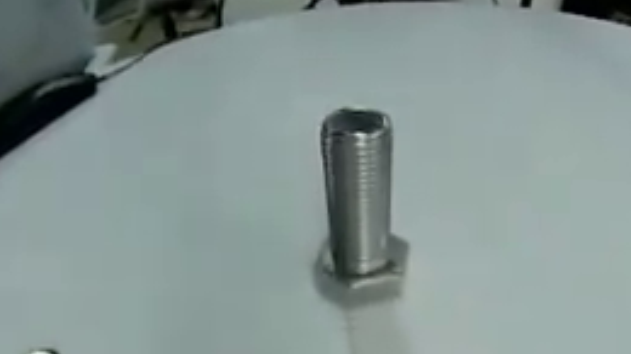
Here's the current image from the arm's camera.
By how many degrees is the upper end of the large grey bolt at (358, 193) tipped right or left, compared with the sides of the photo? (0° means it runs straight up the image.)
left by 2 degrees

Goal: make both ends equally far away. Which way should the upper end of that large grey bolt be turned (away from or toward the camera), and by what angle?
turn it away from the camera by 38 degrees

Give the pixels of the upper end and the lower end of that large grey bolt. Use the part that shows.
(355, 109) and (362, 279)

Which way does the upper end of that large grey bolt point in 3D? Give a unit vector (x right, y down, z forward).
(-0.11, -0.82, -0.56)

